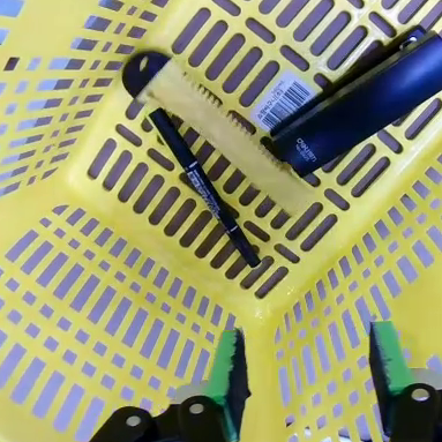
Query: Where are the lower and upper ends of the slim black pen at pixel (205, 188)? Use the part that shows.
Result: (256, 265) and (155, 110)
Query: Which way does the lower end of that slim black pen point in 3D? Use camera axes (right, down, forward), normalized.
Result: [0.53, 0.80, 0.27]
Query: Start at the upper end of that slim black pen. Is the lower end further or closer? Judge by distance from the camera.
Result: Further
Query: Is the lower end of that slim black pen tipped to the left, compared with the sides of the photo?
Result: Nope
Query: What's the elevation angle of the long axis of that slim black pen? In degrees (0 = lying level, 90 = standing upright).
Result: 0°
